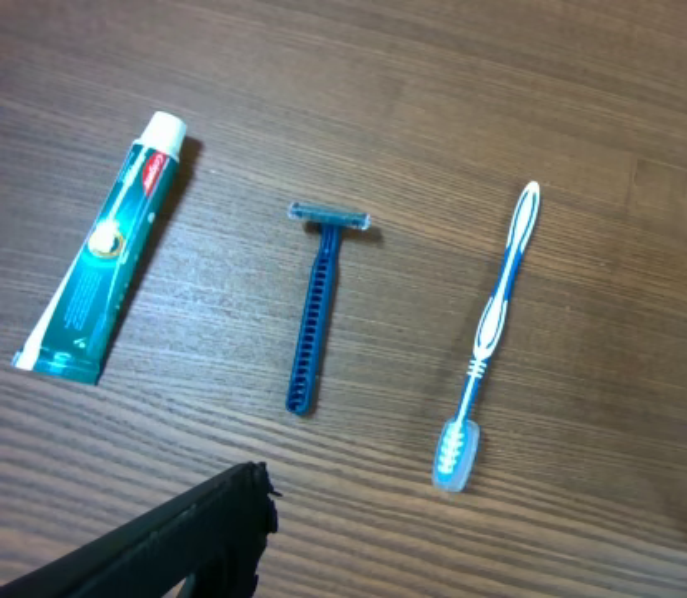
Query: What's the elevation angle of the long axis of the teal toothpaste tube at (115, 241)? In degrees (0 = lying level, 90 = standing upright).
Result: 6 deg
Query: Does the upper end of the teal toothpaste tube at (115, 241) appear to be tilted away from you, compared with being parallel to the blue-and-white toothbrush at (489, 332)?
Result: no
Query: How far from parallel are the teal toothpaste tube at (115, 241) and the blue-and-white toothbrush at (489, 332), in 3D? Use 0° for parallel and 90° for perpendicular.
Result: 13 deg
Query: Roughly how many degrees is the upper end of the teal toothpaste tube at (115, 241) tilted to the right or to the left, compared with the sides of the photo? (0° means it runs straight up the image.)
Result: right by 24 deg
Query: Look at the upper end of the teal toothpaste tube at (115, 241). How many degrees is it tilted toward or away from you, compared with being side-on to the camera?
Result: away by 5 deg
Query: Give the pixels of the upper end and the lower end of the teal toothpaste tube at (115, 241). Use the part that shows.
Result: (171, 115) and (55, 376)
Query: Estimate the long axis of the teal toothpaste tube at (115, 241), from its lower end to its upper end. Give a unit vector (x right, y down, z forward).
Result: (0.31, -0.95, 0.10)
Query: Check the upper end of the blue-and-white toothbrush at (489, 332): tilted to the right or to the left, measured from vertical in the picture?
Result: right
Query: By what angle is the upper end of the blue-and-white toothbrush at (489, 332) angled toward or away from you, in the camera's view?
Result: away by 21 deg
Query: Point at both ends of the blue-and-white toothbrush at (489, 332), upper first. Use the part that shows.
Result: (534, 182) and (441, 489)
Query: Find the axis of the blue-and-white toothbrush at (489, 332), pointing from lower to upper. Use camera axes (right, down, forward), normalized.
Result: (0.36, -0.88, 0.30)
